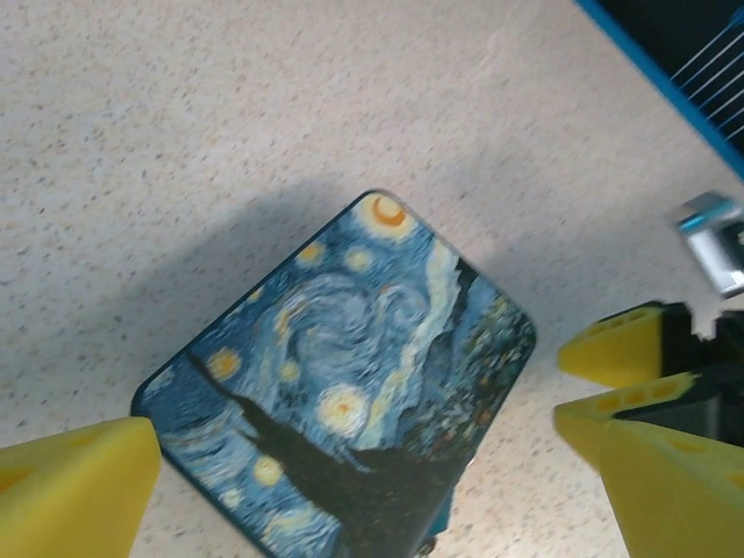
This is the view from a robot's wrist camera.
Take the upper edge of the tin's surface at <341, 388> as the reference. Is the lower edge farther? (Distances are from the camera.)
no

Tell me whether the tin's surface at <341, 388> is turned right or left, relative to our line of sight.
right

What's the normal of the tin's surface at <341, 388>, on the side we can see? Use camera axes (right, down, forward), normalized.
x=0.31, y=-0.42, z=-0.85

